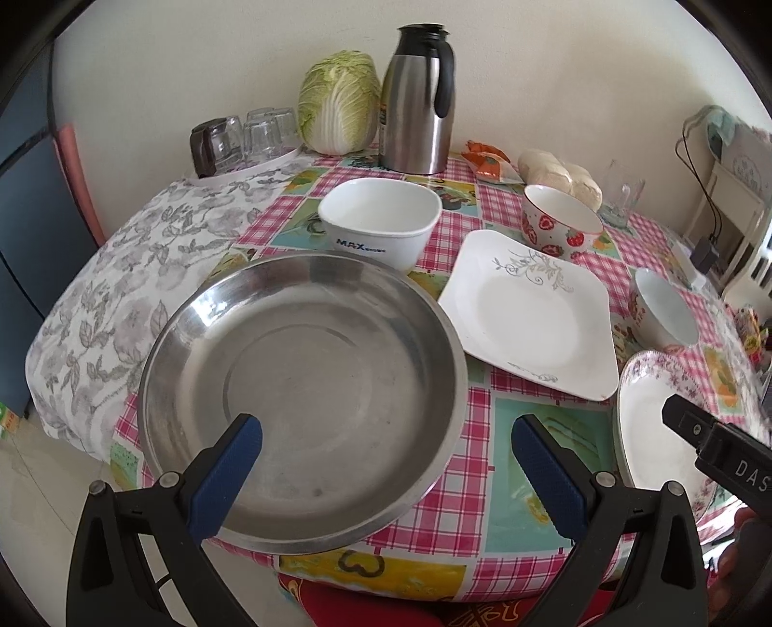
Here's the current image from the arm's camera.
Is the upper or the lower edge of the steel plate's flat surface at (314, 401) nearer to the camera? The lower edge.
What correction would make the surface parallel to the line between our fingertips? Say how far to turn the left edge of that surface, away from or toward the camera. Turn it 2 degrees away from the camera.
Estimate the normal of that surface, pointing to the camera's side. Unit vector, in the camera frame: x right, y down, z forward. [0.05, -0.65, -0.75]
